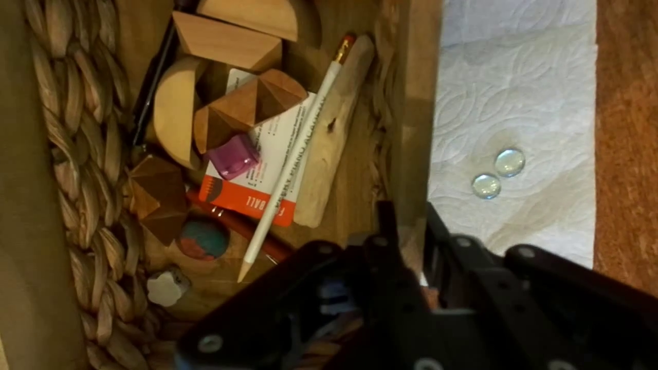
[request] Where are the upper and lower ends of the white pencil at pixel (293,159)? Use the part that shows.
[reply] (349,34) and (238,282)
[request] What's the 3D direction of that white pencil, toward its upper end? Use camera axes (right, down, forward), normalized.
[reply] (0.42, -0.88, -0.23)
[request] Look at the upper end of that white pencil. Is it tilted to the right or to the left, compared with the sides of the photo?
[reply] Right.
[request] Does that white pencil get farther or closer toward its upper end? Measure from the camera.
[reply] Closer.
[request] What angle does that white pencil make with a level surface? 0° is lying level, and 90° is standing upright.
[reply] 7°.
